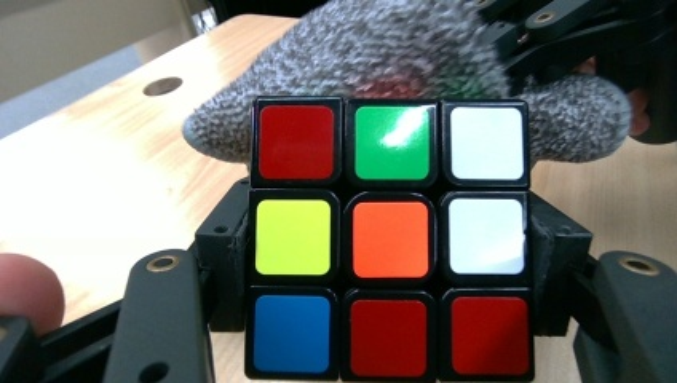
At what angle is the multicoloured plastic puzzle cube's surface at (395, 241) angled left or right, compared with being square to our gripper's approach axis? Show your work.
Normal (right, down, forward): (-0.06, -0.07, -1.00)
Fingers: (0.00, -0.30, 0.95)
Result: 4 deg left
